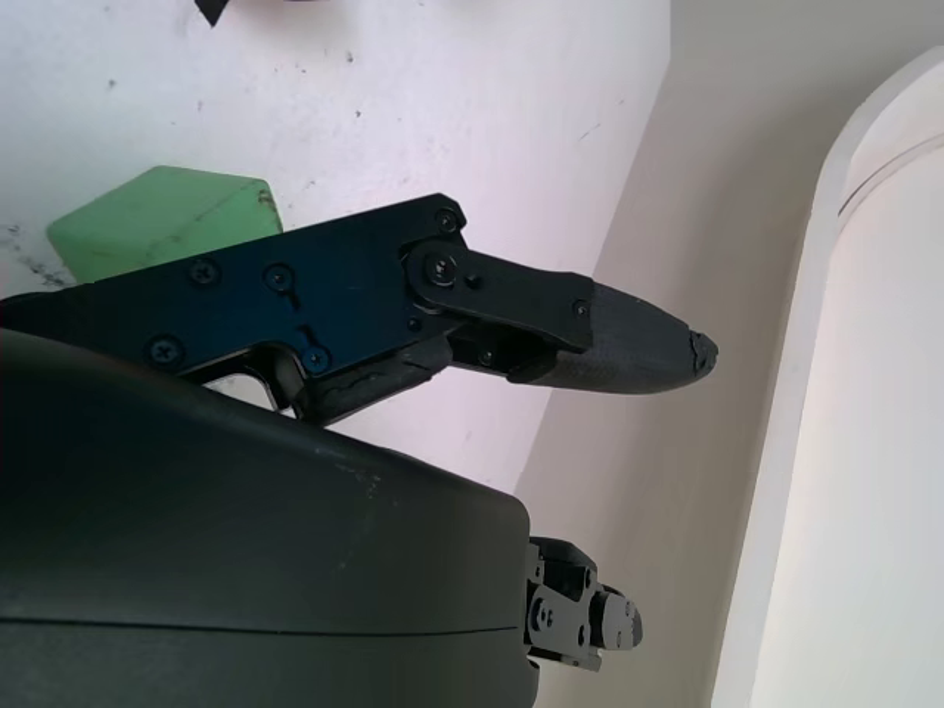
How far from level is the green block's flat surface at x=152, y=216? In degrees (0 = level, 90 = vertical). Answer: 90°
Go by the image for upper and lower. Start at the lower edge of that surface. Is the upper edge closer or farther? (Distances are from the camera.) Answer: Farther
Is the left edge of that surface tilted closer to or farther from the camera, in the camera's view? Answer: Farther from the camera
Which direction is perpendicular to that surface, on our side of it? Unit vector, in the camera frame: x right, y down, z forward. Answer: x=-0.12, y=-0.73, z=-0.67
